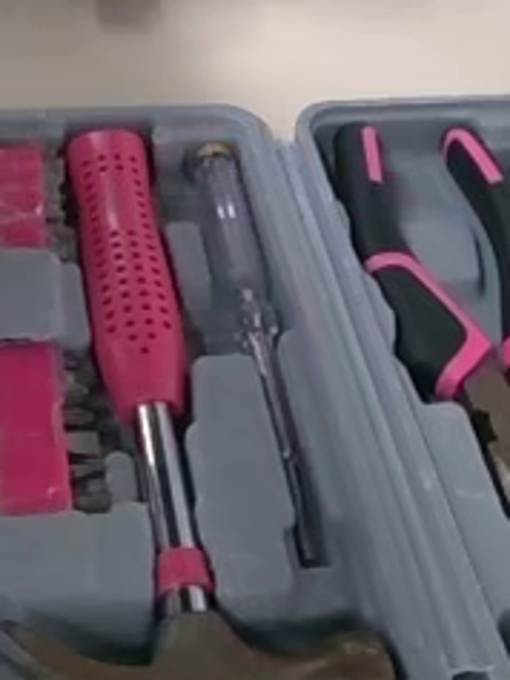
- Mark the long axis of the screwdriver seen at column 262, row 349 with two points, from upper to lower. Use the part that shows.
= column 209, row 143 and column 318, row 566
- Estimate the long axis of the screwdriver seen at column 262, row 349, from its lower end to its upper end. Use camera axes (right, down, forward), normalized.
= x=-0.19, y=-0.75, z=0.63
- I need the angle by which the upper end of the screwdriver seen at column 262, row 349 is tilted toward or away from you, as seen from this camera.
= Away from me by 40 degrees
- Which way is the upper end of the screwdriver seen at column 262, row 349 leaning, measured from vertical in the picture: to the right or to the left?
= To the left
